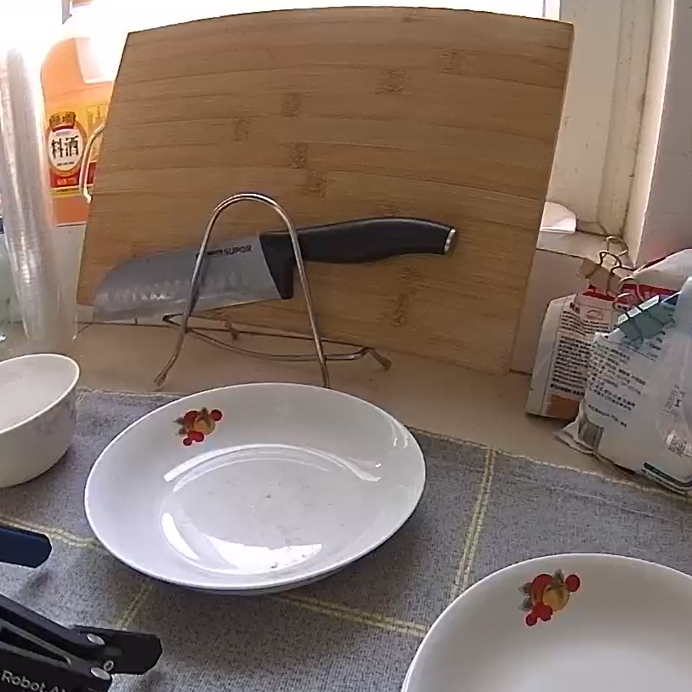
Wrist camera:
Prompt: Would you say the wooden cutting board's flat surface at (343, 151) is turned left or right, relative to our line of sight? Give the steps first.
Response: Normal (right, down, forward): (-0.36, 0.00, -0.93)
Result: left

